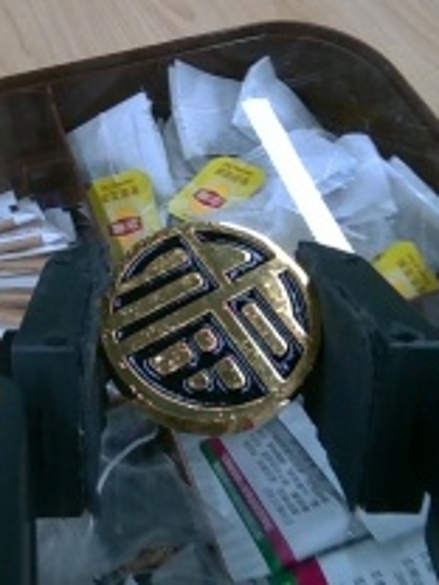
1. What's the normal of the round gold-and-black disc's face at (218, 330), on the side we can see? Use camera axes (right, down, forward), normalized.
(0.00, -0.52, -0.86)
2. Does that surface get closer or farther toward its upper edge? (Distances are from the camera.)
Farther
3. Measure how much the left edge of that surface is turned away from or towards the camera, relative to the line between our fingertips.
6° away from the camera
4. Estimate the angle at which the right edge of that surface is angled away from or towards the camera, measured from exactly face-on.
0°
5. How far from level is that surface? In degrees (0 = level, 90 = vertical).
7°
